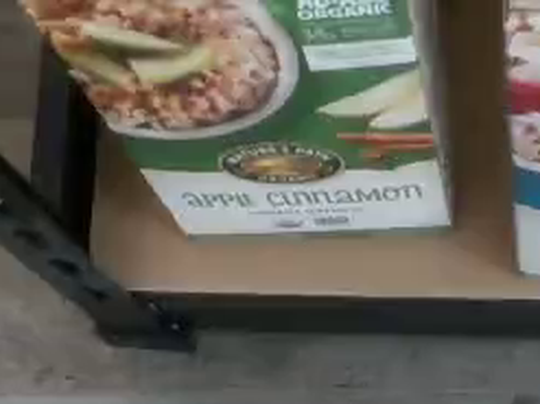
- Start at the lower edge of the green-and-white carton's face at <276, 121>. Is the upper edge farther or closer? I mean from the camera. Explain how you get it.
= Normal (right, down, forward): [-0.03, 0.92, -0.40]
Result: closer
